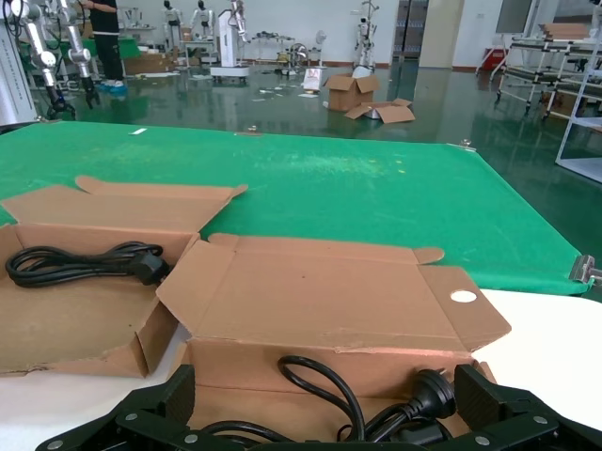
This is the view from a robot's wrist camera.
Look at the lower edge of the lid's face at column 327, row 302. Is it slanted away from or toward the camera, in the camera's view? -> toward the camera
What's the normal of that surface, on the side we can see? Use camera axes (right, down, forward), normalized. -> [0.04, -0.93, -0.36]
